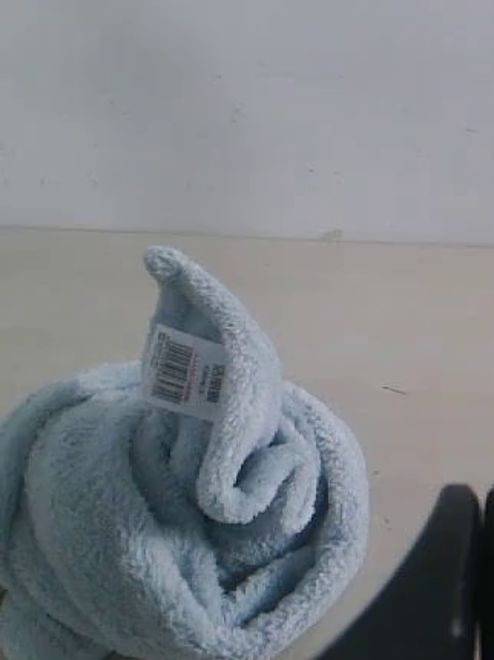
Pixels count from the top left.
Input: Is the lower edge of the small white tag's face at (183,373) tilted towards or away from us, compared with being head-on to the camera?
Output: Away from us.
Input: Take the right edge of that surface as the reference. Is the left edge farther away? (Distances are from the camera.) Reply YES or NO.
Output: YES
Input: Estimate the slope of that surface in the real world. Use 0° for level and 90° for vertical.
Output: 70 deg.
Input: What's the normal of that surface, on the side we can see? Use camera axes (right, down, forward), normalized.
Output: (-0.47, 0.15, -0.87)
